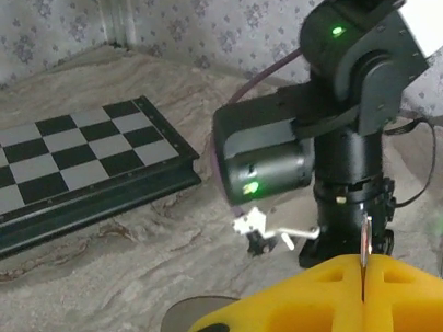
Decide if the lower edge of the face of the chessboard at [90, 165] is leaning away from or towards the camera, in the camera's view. Towards the camera
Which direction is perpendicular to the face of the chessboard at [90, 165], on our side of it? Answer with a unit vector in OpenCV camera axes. (-0.04, -0.79, -0.61)
